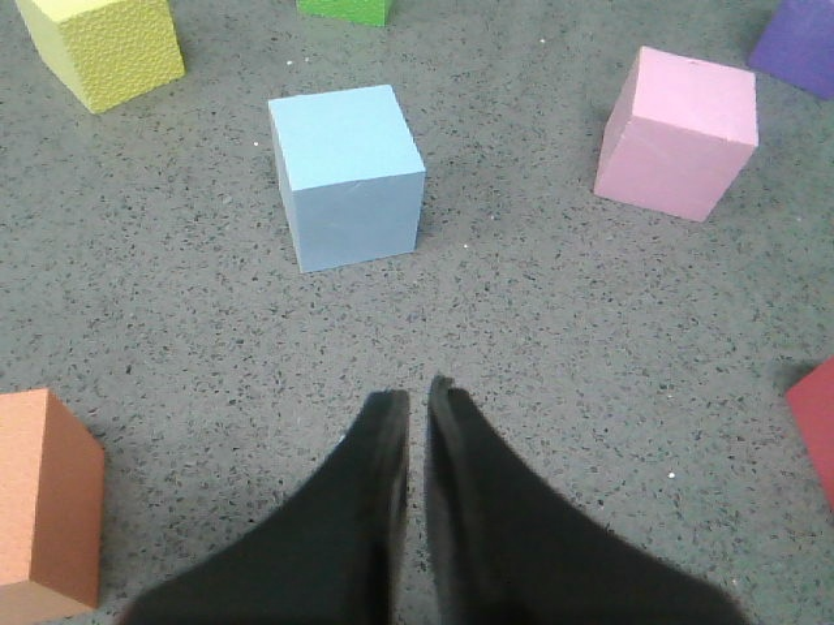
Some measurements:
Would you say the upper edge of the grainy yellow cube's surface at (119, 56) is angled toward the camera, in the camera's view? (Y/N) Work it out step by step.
Normal (right, down, forward): x=0.68, y=0.65, z=-0.33
Result: Y
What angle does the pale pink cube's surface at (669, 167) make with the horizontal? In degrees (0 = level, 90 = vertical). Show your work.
Normal (right, down, forward): x=-0.30, y=0.80, z=-0.52
Up: x=0.08, y=-0.53, z=-0.85
Result: 90 deg.
